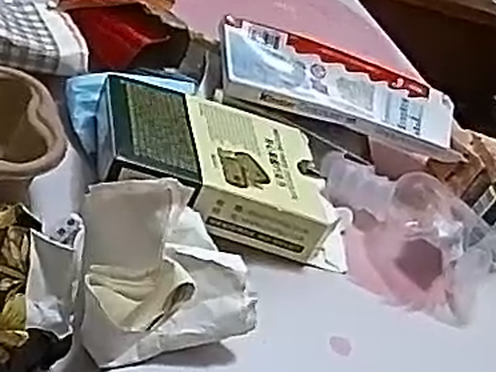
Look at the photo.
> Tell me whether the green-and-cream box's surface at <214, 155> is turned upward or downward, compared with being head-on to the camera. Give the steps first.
Normal (right, down, forward): (0.43, -0.75, -0.50)
Result: upward
